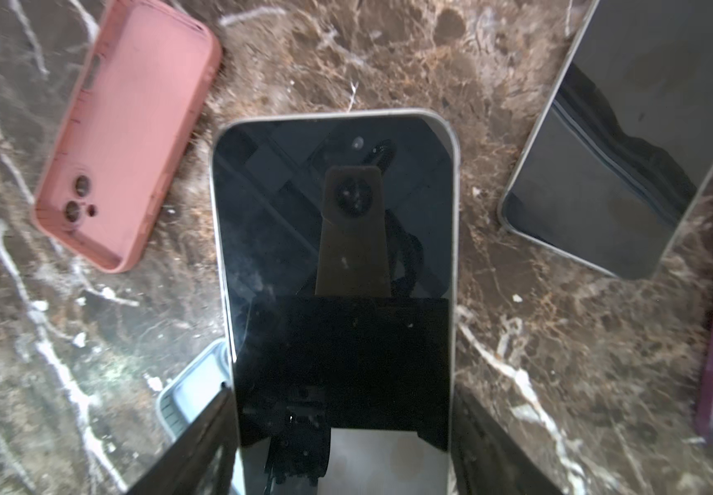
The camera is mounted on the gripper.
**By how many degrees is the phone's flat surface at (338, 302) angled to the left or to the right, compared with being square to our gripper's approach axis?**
3 deg to the left

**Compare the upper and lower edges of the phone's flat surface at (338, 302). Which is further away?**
The lower edge

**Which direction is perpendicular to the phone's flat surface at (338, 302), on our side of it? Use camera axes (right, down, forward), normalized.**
(0.00, 0.17, -0.99)

